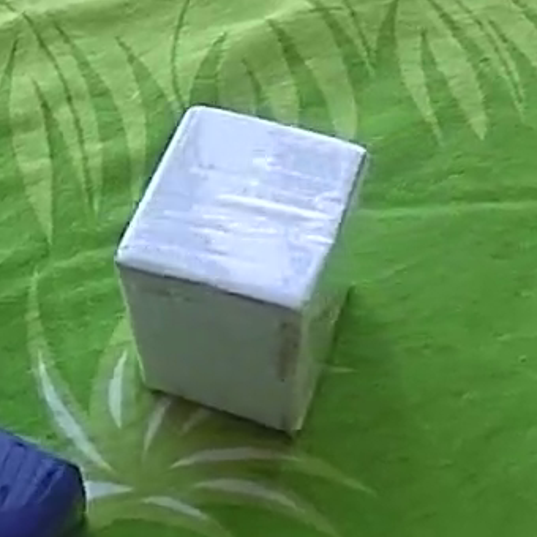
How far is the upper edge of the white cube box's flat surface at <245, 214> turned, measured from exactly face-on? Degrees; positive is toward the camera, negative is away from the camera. -40
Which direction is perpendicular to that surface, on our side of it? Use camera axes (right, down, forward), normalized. [0.01, -0.60, -0.80]
